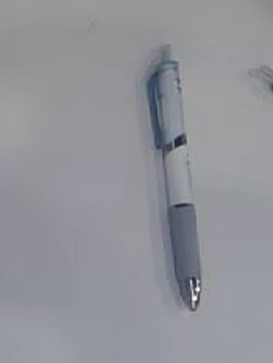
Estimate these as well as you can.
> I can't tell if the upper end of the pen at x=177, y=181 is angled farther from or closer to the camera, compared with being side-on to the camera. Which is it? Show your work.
Ends: upper x=160, y=48; lower x=194, y=310
Axis, lower to upper (right, down, forward): [-0.13, -0.93, 0.35]
Result: Farther from the camera.
